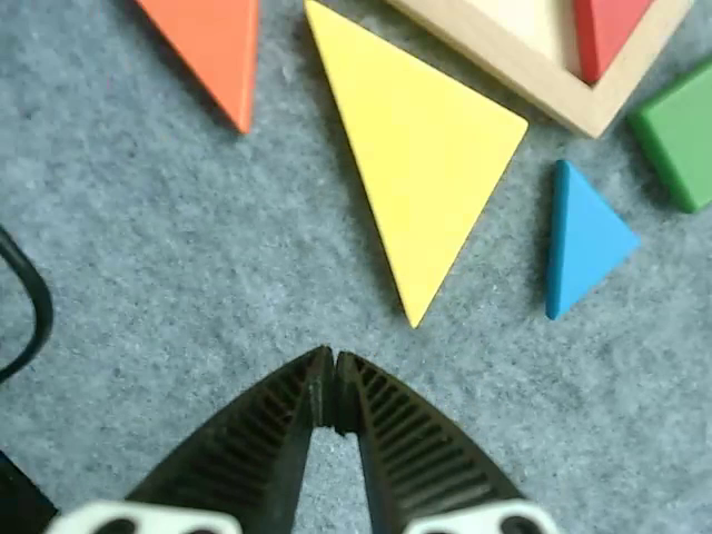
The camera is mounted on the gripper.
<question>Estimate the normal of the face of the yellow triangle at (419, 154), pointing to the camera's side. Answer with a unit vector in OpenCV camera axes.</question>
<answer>[0.02, 0.27, -0.96]</answer>
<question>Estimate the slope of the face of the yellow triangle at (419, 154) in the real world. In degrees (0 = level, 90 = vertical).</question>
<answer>1 degree.</answer>
